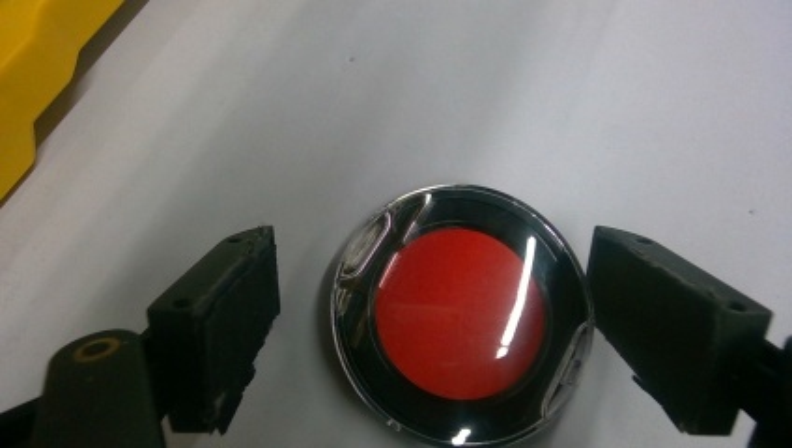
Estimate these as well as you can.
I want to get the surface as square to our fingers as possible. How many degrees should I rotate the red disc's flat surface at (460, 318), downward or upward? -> turn it down by 36 degrees
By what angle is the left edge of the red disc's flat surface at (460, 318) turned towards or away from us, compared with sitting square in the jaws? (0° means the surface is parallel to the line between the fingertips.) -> towards by 1 degree
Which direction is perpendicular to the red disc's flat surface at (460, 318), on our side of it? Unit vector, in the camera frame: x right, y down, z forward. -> (0.01, -0.31, -0.95)
